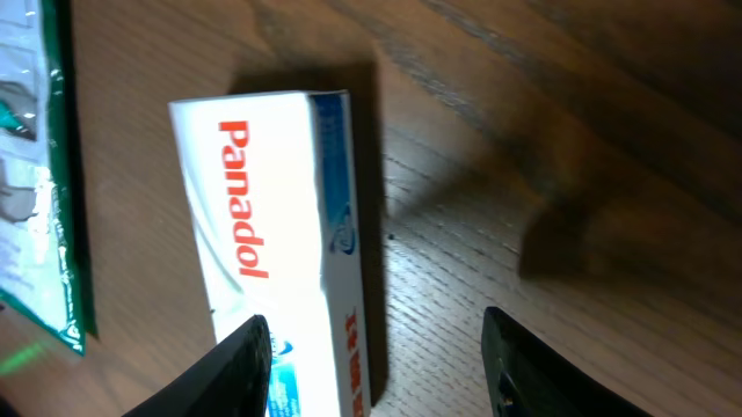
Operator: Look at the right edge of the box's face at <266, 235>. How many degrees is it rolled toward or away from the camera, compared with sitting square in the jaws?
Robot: 24 degrees toward
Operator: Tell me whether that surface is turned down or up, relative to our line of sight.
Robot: down
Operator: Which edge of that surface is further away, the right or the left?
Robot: left
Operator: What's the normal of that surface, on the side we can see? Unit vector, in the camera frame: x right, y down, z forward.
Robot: x=-0.41, y=0.28, z=-0.87
